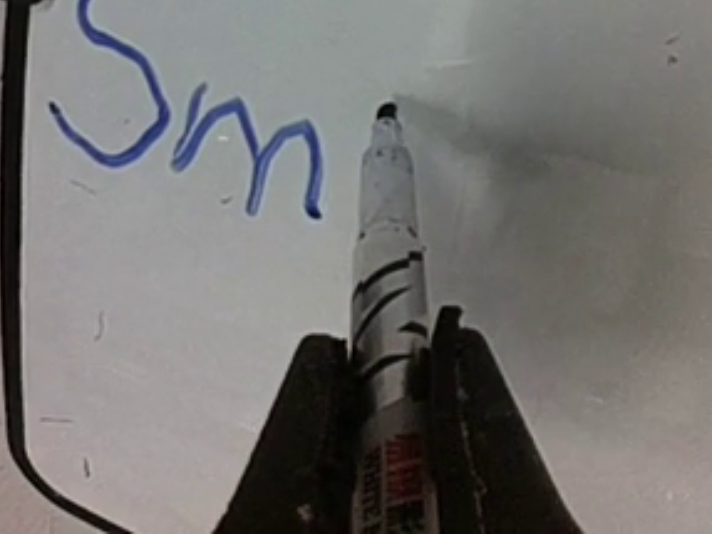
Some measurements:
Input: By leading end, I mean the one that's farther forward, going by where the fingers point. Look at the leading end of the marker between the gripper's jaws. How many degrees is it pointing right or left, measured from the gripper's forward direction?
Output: 0 deg
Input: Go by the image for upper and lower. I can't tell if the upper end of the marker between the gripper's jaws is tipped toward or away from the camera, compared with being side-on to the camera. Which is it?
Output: Away
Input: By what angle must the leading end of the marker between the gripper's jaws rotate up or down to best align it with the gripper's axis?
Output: Turn it up by 11 deg
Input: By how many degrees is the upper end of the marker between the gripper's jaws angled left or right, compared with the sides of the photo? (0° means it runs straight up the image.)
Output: Left by 1 deg
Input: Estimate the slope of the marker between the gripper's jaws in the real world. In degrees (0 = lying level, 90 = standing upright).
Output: 32 deg
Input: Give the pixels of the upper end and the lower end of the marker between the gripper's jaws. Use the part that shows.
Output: (x=387, y=103) and (x=393, y=533)
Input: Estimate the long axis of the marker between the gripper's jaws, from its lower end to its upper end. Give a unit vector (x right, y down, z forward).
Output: [0.03, -0.61, 0.79]
